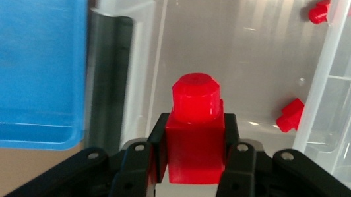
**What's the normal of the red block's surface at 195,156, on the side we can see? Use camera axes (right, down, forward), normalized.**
[-0.19, 0.32, -0.93]

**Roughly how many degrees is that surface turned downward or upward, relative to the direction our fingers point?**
2 deg downward

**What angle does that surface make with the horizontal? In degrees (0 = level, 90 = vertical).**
10 deg

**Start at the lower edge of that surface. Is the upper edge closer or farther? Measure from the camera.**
closer

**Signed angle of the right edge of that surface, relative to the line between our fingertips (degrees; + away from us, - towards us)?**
-3

